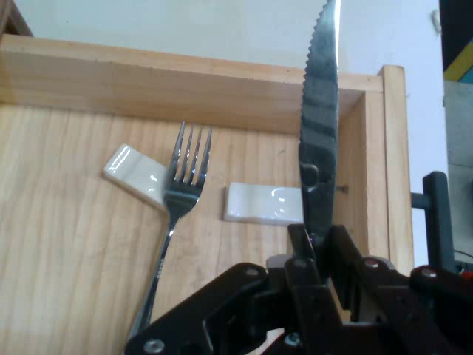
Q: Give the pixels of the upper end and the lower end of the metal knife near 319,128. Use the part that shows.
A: 322,0 and 318,247
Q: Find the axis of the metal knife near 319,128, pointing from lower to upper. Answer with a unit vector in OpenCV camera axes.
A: (-0.03, -0.97, -0.23)
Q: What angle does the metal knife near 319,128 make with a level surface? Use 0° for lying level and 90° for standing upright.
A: 35 deg
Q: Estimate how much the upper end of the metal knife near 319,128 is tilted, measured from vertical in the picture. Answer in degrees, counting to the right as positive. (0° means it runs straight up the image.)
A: 1
